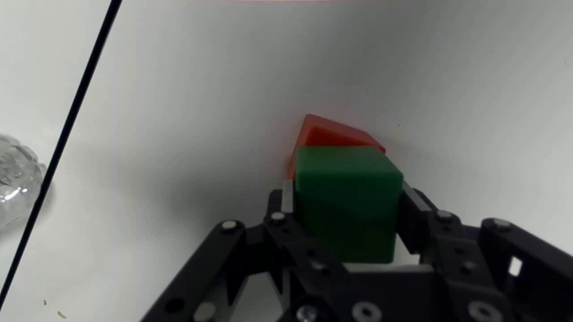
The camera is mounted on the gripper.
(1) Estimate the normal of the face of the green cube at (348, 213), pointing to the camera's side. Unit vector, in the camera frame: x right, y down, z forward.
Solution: (-0.01, 0.31, -0.95)
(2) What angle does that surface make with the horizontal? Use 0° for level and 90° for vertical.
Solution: 0°.
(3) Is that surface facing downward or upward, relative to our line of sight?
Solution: Downward.
